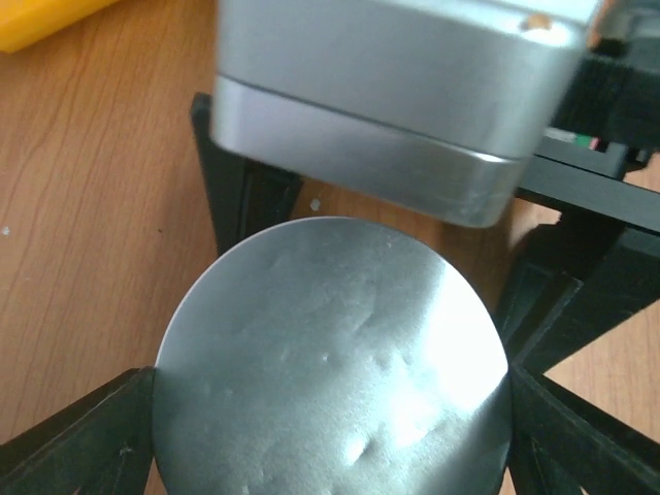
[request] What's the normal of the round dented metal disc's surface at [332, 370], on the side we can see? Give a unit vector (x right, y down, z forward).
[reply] x=-0.05, y=-0.30, z=-0.95
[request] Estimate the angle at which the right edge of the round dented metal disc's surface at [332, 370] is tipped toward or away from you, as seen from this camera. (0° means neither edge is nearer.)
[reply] toward by 3 deg
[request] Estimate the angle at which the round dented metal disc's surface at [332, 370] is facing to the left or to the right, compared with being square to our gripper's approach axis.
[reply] left by 4 deg
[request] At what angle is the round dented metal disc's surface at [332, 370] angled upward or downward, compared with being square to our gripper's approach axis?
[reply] up by 42 deg
